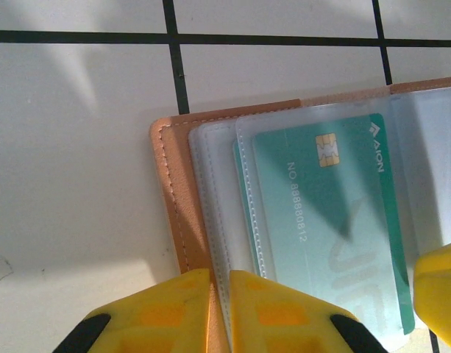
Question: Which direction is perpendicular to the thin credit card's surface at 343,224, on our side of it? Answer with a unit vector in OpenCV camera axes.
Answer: (0.31, -0.05, -0.95)

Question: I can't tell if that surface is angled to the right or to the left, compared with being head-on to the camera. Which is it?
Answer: to the right

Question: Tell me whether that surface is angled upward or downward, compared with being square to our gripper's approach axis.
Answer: upward

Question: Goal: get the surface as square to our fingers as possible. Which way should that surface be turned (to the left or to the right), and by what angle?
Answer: turn it 19° to the left

